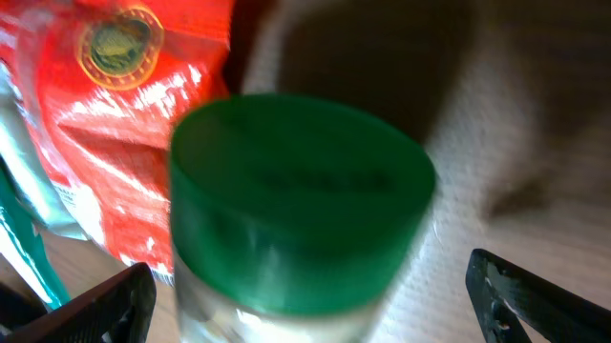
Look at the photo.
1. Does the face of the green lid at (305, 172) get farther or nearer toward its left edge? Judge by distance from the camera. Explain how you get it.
Normal (right, down, forward): [0.19, -0.69, -0.70]
Result: Nearer.
